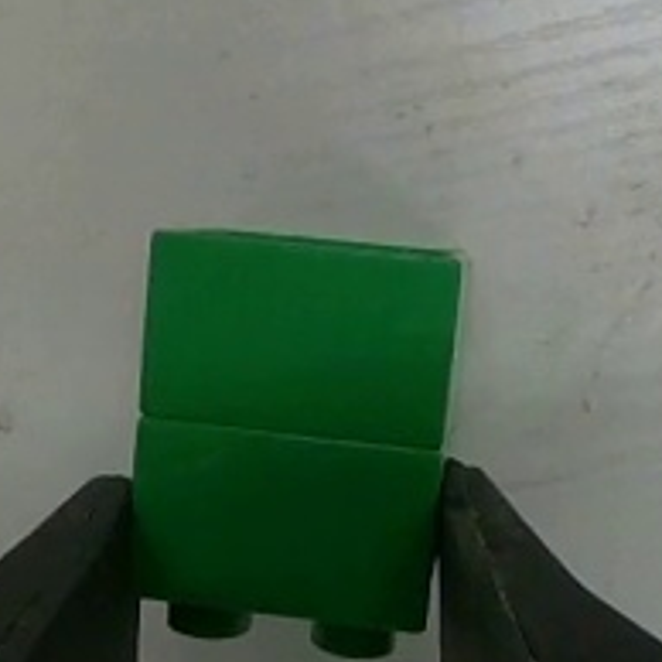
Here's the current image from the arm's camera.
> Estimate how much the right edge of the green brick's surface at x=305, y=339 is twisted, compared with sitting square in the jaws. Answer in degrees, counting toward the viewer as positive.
6
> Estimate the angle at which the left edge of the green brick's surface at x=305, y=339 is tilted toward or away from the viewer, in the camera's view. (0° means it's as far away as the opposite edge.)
7° away
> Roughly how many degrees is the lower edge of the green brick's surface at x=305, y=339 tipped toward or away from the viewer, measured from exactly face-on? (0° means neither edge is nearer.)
5° away
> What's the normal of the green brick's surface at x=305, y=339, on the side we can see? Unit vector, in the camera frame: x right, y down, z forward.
(-0.11, 0.08, -0.99)
